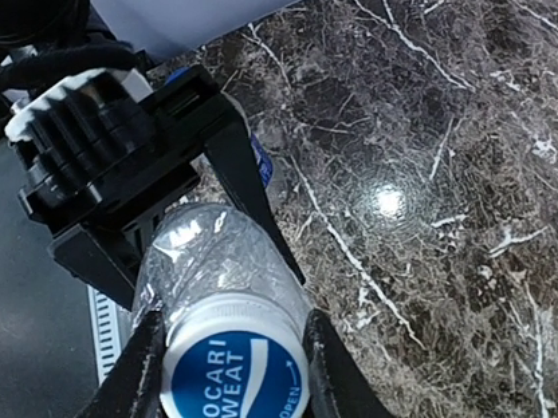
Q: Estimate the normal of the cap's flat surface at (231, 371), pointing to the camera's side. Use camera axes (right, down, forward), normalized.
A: (0.13, -0.03, -0.99)
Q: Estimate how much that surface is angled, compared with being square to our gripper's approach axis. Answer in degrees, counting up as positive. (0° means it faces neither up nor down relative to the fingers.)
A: 41
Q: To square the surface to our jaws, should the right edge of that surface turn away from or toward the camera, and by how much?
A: Turn it toward the camera by 2 degrees
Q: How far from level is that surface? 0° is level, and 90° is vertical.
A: 32 degrees
